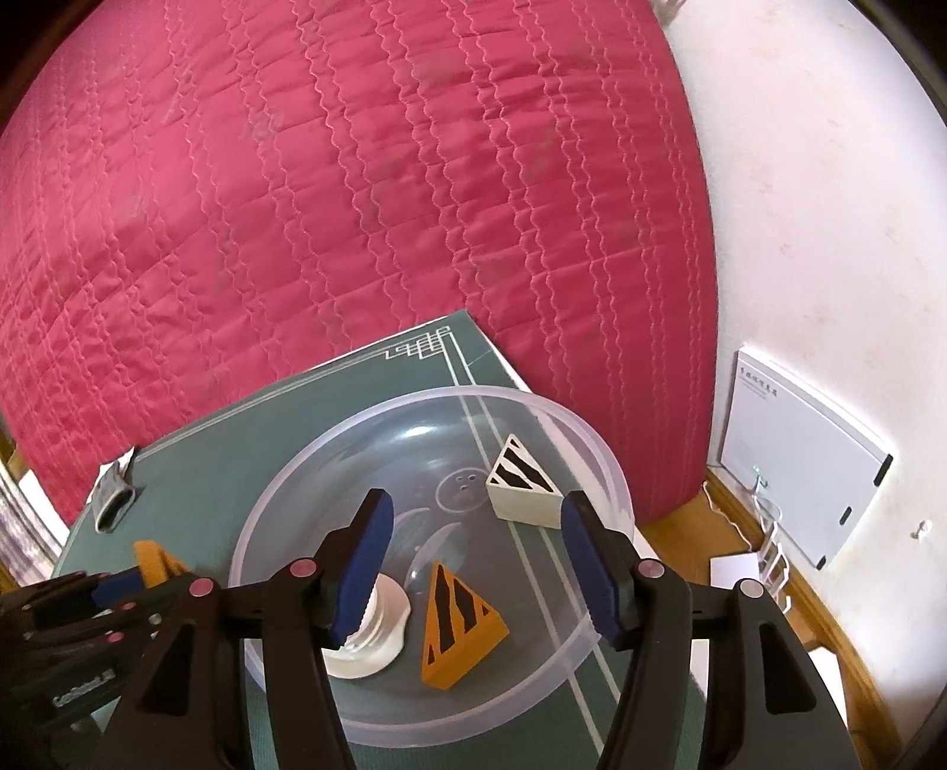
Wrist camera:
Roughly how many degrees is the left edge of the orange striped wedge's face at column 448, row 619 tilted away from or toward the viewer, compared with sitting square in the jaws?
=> 14° away from the viewer
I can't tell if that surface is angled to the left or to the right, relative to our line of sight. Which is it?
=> to the left
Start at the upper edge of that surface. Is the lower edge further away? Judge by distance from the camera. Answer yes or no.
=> no
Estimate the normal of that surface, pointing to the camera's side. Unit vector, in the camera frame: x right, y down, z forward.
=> x=-0.25, y=-0.81, z=-0.54
